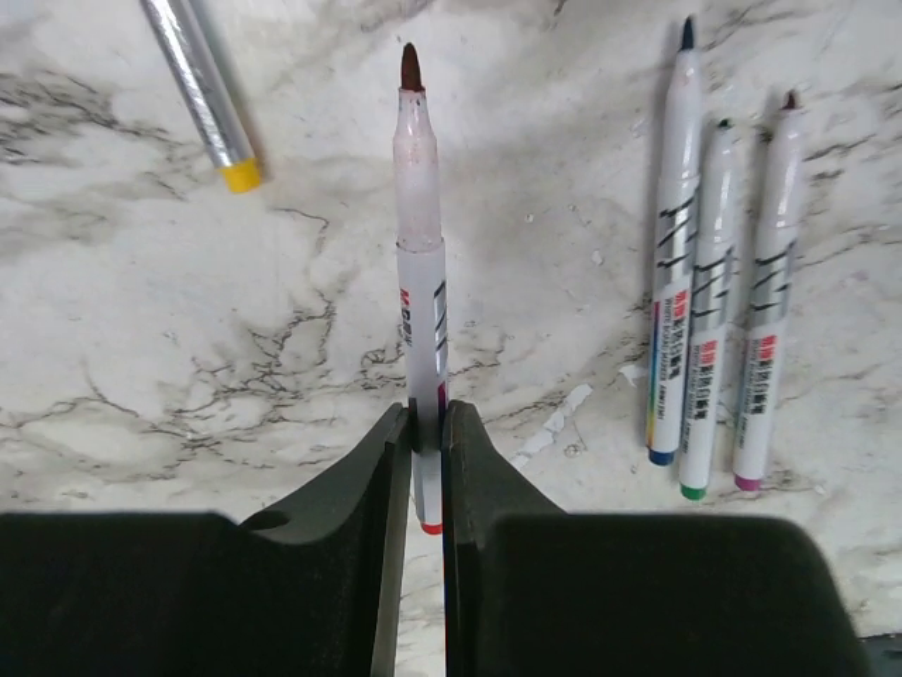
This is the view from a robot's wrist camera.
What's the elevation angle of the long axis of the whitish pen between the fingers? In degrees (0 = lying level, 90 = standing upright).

4°

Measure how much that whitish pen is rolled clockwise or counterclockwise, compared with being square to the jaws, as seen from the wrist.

0°

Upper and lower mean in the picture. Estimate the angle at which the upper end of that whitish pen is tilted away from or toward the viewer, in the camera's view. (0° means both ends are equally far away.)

Toward the viewer by 38°

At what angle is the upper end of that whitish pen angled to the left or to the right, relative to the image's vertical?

To the left by 2°

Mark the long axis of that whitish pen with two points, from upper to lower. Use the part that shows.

(413, 42) and (430, 540)

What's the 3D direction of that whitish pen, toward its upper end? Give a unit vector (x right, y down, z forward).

(0.00, -0.82, -0.57)

